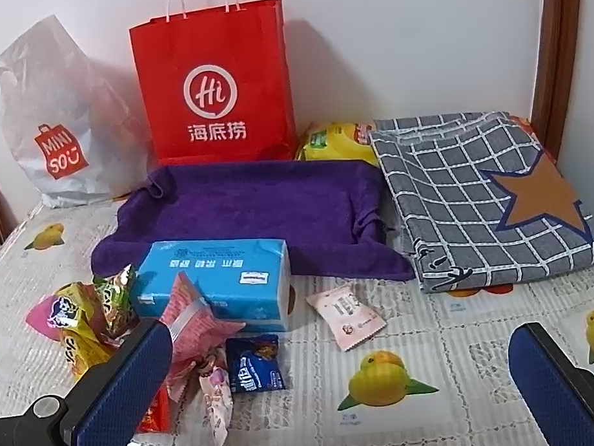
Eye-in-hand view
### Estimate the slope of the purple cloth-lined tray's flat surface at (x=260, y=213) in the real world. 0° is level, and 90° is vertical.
1°

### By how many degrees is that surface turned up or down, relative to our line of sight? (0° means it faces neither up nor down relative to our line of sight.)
Up by 55°

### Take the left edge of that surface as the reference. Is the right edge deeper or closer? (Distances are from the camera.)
Closer

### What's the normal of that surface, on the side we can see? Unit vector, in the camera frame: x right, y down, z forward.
(-0.11, -0.79, -0.60)

